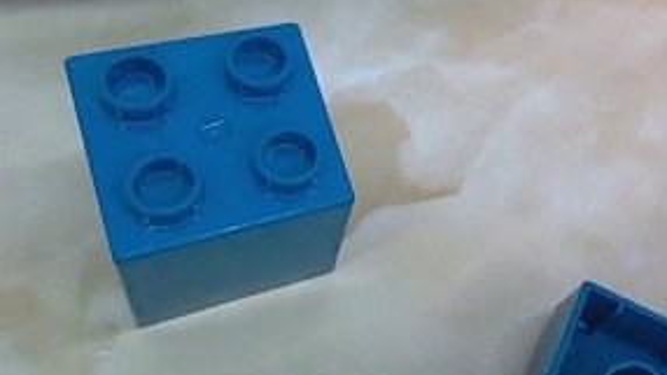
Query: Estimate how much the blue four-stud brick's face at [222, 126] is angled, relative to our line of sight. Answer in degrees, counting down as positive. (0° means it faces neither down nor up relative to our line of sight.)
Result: -23
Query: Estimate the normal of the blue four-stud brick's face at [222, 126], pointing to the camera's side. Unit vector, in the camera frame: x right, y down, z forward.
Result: x=0.08, y=-0.33, z=-0.94
